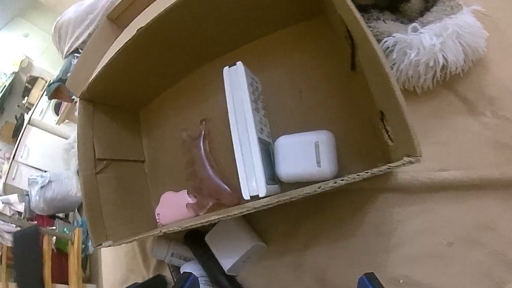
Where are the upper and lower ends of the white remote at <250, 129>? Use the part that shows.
<239, 61> and <262, 197>

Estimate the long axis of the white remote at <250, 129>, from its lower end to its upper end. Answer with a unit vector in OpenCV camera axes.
[-0.17, -0.96, 0.24]

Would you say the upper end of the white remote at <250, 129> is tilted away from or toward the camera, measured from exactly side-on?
away

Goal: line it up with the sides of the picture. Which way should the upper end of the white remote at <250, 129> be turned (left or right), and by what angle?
turn it 10 degrees right

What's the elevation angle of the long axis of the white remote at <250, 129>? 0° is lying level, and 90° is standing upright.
20 degrees

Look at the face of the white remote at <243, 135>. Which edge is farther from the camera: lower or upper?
upper

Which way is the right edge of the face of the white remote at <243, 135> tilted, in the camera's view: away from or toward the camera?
toward

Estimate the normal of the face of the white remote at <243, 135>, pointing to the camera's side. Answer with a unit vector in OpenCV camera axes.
[-0.36, -0.15, -0.92]

